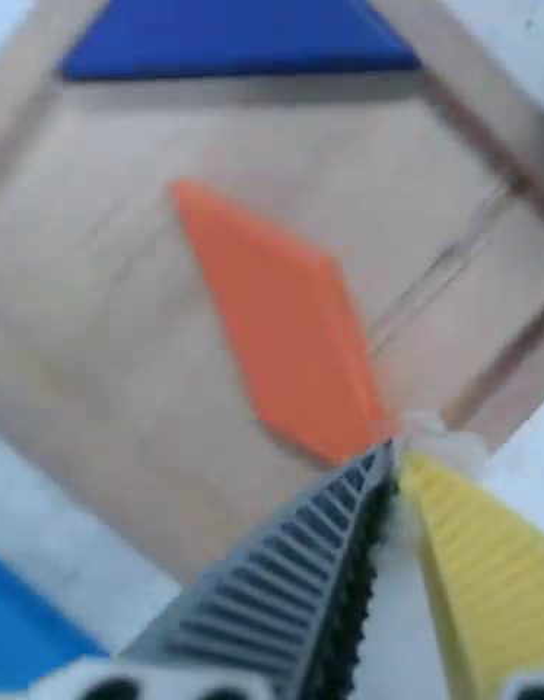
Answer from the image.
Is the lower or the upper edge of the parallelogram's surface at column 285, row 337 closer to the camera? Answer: the upper edge
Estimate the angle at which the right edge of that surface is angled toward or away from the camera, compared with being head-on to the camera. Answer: toward the camera by 36°
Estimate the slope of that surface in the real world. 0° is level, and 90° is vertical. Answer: 24°
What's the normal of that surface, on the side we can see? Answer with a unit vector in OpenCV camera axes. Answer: [-0.58, 0.28, -0.76]
